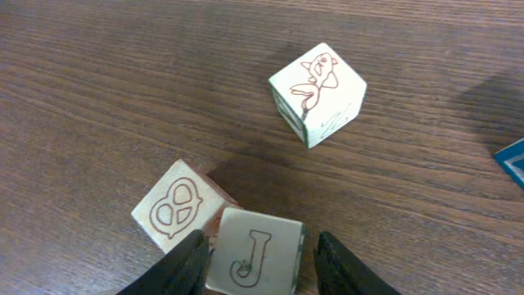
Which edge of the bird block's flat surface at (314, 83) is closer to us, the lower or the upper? Lower
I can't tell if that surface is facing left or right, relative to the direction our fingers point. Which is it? Left
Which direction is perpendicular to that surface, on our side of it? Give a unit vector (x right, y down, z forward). (-0.18, -0.31, -0.93)
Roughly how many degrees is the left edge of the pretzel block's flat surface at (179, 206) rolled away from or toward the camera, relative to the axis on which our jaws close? Away by 11°
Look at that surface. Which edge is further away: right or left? Left
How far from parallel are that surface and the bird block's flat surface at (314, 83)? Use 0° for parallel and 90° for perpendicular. 2°
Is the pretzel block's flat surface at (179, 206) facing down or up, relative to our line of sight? Up
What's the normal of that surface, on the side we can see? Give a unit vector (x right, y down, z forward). (-0.19, -0.34, -0.92)
